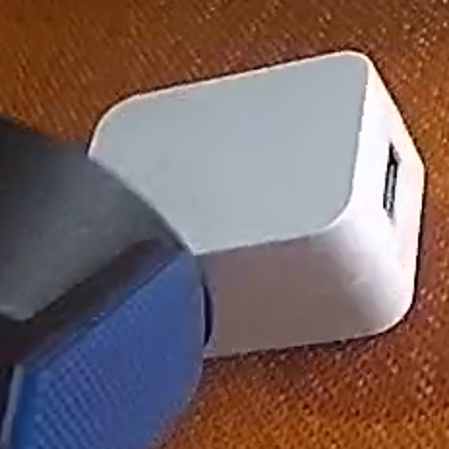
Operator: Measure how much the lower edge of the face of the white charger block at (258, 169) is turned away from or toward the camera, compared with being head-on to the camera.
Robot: Toward the camera by 28 deg.
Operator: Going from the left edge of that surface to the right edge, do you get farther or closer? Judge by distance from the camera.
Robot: Closer.
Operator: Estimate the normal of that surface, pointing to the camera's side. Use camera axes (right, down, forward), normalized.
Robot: x=-0.30, y=-0.41, z=-0.86
